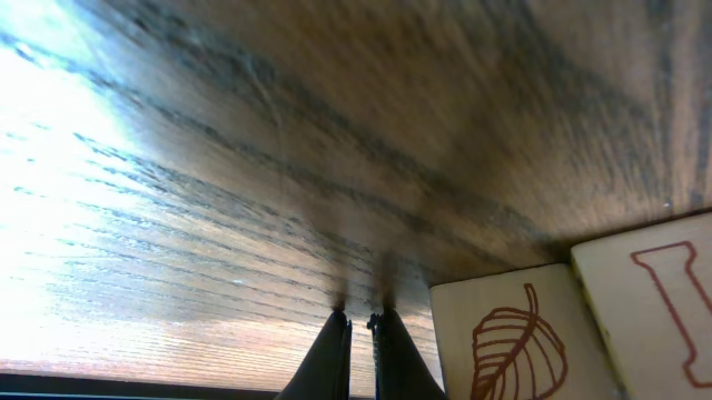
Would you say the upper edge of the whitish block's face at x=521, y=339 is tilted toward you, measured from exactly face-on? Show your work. Normal (right, down, forward): [-0.37, -0.52, -0.77]
Result: No
